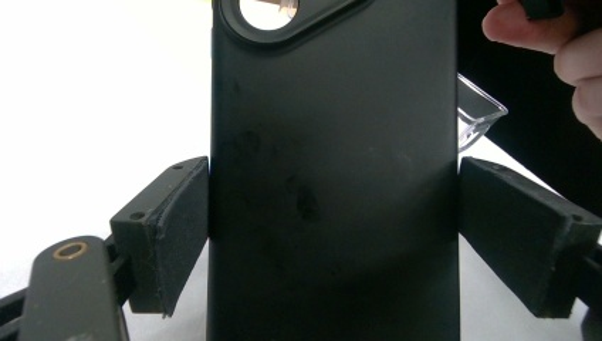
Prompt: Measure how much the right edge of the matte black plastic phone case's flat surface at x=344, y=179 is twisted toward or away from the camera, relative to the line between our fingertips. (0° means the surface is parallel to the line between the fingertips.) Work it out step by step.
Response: Normal (right, down, forward): (-0.01, -0.09, -1.00)
Line between the fingertips: (1.00, 0.00, 0.00)
Result: Toward the camera by 1°.

